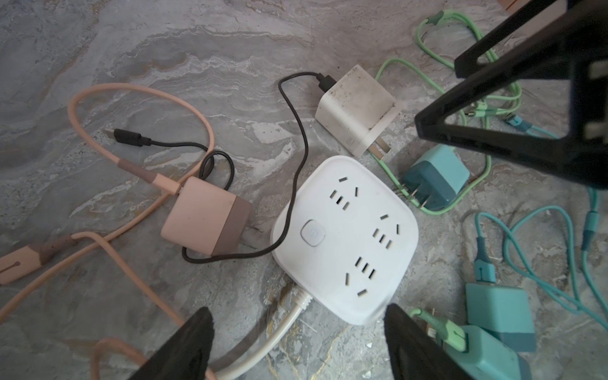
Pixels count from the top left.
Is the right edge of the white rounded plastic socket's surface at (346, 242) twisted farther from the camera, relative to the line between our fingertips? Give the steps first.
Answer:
Normal (right, down, forward): x=0.23, y=-0.26, z=-0.94
Line between the fingertips: x=1.00, y=0.00, z=0.04
Result: yep
